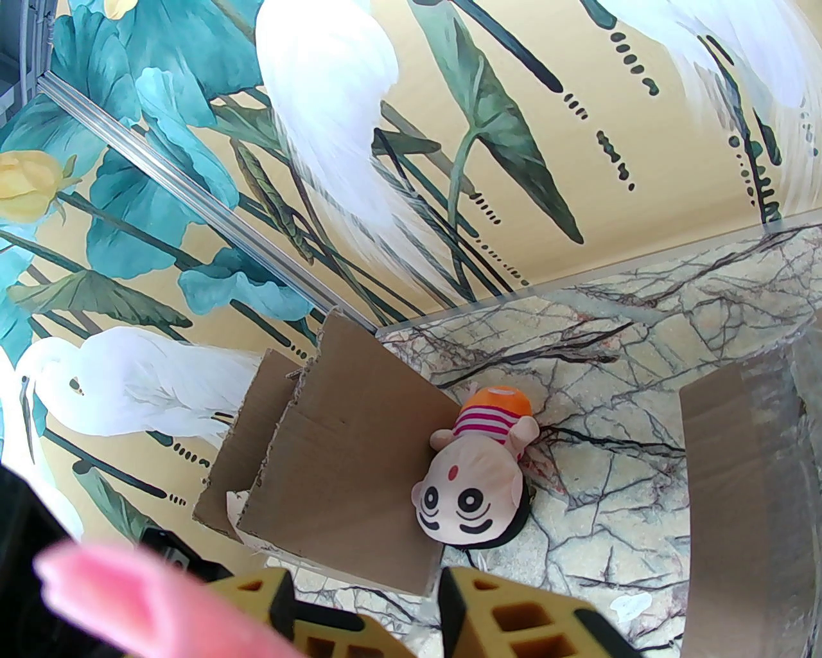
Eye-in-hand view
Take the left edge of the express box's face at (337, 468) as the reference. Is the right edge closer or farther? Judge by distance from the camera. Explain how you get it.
Normal (right, down, forward): [0.70, -0.28, -0.66]
Result: farther
